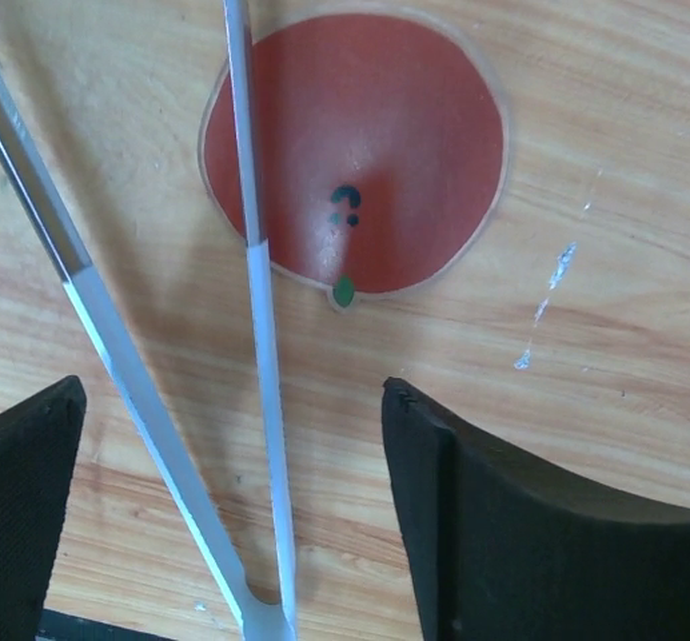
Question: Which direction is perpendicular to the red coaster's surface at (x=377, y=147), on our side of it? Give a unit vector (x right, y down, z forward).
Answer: (0.12, 0.31, -0.94)

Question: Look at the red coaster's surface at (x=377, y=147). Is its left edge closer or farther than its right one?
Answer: closer

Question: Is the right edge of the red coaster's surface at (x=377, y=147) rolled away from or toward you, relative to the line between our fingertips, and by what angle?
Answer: 1 degree toward

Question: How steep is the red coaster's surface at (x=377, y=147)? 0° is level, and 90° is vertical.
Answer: 0 degrees

